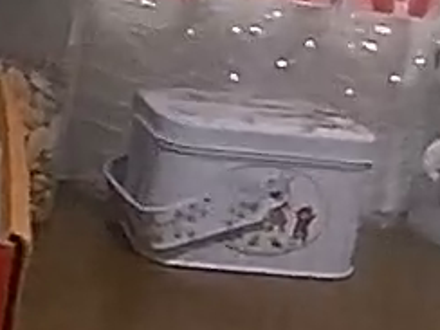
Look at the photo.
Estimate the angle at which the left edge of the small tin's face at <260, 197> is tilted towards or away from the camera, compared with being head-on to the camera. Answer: towards the camera by 20°
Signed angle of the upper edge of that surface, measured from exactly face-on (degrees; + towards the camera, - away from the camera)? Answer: 14
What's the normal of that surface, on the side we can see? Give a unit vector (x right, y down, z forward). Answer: (0.30, 0.21, -0.93)
